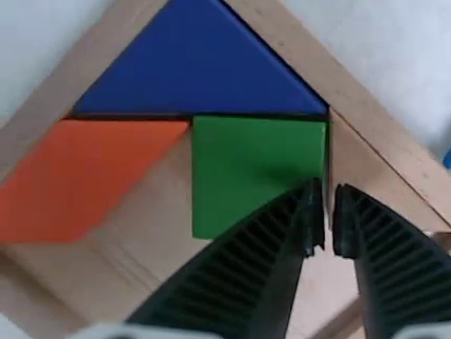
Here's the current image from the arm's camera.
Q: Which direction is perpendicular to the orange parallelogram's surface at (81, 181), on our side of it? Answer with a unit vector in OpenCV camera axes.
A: x=-0.15, y=0.37, z=-0.92
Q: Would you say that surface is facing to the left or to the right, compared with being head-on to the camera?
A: left
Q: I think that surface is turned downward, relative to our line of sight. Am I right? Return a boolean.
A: true
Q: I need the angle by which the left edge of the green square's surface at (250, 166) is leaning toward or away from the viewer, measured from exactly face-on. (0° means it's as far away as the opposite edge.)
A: 10° away
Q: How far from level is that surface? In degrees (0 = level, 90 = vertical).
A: 1°
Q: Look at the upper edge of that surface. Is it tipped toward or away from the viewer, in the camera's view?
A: toward
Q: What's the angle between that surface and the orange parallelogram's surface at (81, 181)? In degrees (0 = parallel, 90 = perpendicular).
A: 6°
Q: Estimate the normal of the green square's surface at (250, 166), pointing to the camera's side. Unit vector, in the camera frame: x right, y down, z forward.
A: x=-0.21, y=0.29, z=-0.93
